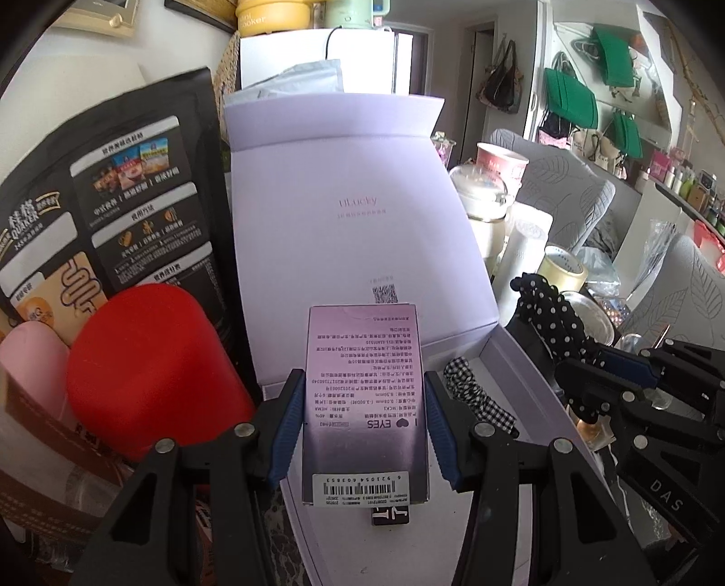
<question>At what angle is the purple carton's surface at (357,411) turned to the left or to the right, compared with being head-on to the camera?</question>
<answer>0°</answer>
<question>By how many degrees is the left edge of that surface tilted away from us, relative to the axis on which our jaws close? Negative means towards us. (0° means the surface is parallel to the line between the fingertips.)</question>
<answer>0</answer>
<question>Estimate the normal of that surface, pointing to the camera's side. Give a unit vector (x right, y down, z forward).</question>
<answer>[0.02, -0.50, -0.87]</answer>
